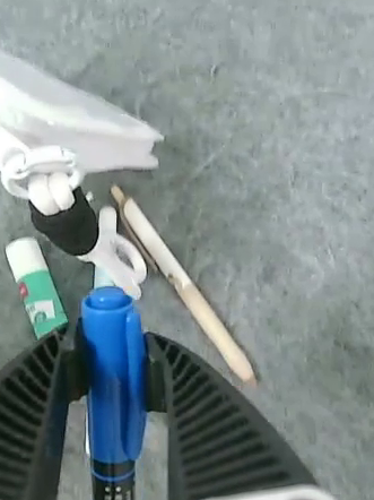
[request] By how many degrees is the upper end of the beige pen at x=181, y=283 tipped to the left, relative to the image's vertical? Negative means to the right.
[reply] 36
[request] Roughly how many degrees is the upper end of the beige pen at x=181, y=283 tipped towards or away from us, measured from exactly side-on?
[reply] 7 degrees away
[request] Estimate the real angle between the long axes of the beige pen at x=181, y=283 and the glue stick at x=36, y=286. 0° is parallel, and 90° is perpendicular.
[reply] 13 degrees
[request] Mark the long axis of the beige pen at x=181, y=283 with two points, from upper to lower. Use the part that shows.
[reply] x=112, y=186 and x=253, y=383
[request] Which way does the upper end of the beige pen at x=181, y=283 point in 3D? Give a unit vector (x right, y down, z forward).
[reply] (-0.58, -0.80, 0.17)
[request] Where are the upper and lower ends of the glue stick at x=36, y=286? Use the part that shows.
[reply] x=19, y=239 and x=52, y=332
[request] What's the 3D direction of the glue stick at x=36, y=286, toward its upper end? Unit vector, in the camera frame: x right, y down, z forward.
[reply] (-0.41, -0.86, 0.30)
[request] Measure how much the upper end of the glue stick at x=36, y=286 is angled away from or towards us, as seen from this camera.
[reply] 21 degrees away
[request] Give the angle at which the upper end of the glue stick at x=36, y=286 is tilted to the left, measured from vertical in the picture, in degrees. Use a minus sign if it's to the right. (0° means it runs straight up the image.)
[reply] 20
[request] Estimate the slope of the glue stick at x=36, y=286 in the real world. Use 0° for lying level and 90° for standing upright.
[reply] 1 degree
